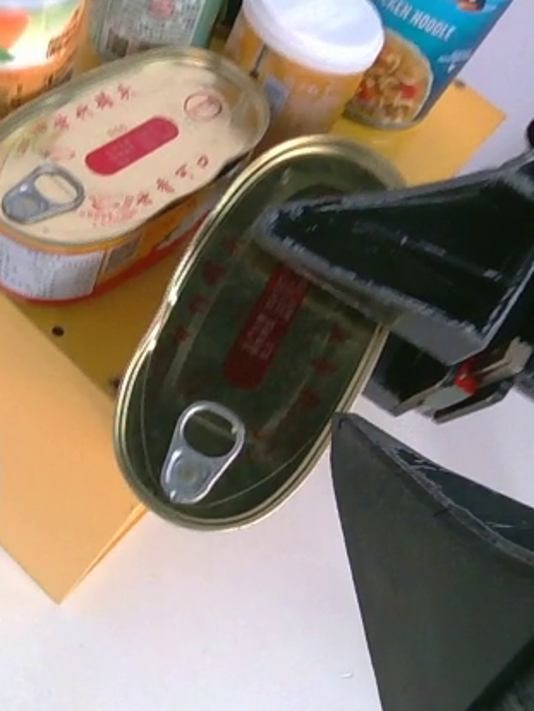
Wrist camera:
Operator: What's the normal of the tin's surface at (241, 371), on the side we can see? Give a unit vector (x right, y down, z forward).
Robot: (0.14, -0.31, -0.94)
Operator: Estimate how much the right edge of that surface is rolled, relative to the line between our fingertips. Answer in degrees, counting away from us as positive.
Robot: 0
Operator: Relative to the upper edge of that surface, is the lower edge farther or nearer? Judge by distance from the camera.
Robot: nearer
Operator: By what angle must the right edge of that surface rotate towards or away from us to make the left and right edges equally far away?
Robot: turn it towards us by 6 degrees
